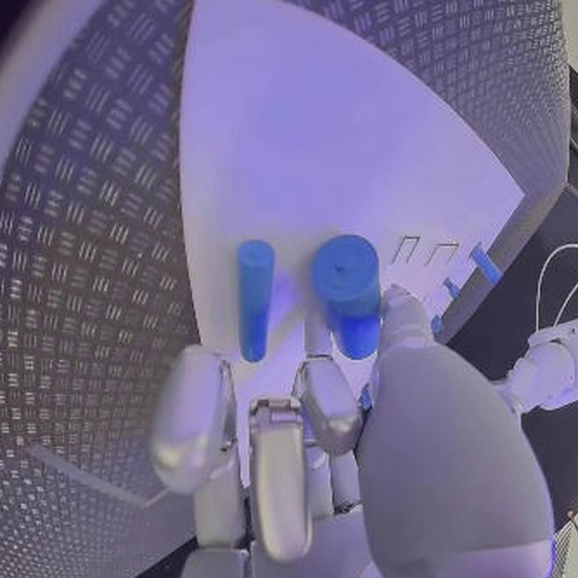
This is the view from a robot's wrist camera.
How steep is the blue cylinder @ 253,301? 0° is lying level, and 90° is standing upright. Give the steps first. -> Ends: upper 257,240; lower 252,360
Axis, lower to upper (right, down, forward): x=0.15, y=-0.78, z=-0.61
Up: x=0.44, y=0.64, z=-0.63
Result: 3°
